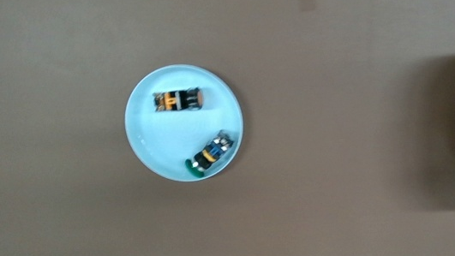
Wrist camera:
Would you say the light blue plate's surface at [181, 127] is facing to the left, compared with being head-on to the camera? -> Yes.
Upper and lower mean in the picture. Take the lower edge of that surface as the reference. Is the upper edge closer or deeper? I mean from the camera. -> Closer.
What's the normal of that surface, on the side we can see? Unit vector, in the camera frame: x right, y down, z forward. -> (-0.17, 0.17, -0.97)
